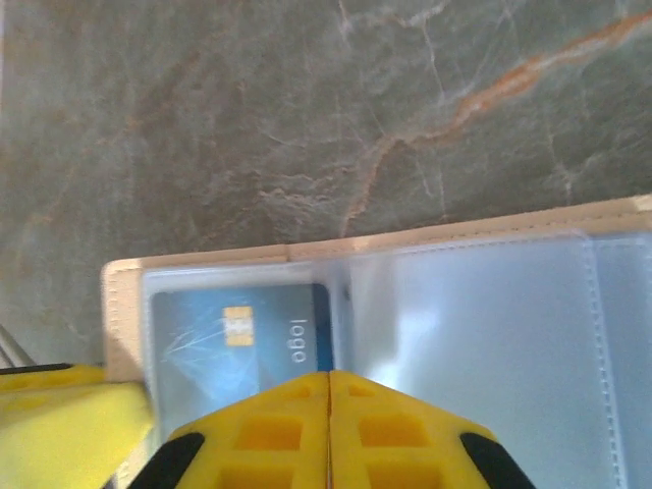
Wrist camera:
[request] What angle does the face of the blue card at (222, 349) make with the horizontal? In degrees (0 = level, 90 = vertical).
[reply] 25 deg
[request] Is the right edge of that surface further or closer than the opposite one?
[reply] closer
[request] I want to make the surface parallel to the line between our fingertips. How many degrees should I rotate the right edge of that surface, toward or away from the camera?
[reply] turn it 15 deg away from the camera
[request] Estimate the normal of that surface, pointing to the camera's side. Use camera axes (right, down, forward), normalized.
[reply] x=-0.27, y=-0.01, z=-0.96
